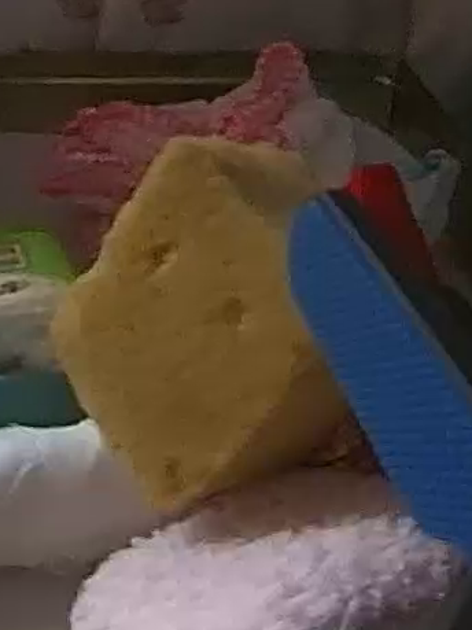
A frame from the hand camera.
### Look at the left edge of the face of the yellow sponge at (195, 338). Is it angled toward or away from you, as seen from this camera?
Away

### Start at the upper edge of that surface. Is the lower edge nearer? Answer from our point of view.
No

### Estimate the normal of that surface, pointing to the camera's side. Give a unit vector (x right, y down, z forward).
[-0.62, 0.13, -0.78]

